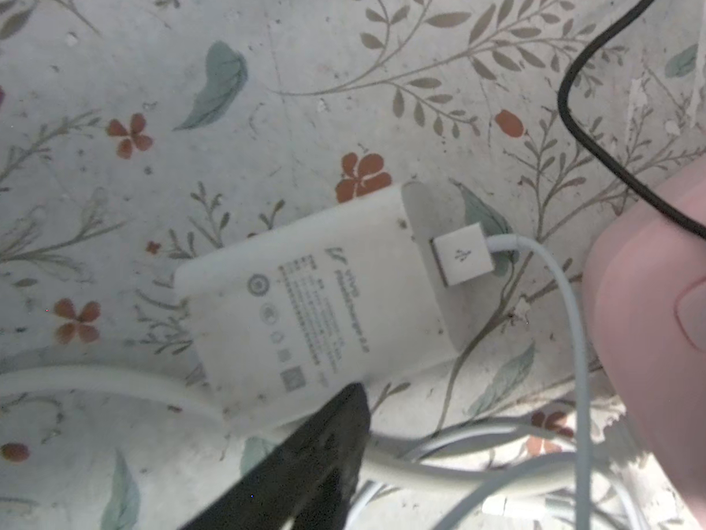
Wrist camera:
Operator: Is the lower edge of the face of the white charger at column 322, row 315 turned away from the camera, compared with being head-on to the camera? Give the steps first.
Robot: Normal (right, down, forward): (-0.40, 0.22, -0.89)
Result: yes
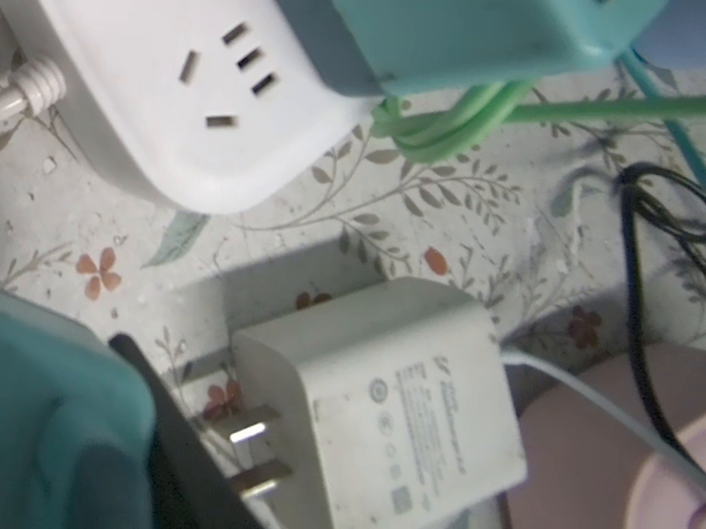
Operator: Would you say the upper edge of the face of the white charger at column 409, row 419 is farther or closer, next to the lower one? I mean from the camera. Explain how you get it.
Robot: Normal (right, down, forward): (0.73, 0.13, -0.67)
Result: closer
